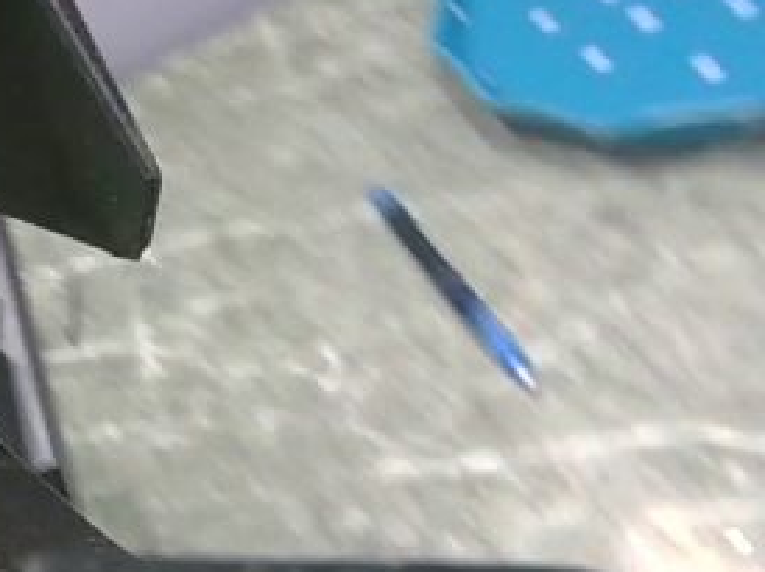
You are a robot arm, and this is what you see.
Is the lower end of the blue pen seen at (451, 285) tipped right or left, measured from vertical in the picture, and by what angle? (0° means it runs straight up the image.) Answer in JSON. {"direction": "right", "degrees": 40}
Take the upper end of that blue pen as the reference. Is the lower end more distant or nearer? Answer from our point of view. nearer
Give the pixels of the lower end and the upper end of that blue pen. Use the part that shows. (536, 388) and (372, 189)
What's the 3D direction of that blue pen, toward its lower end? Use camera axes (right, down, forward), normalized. (0.44, 0.63, -0.64)
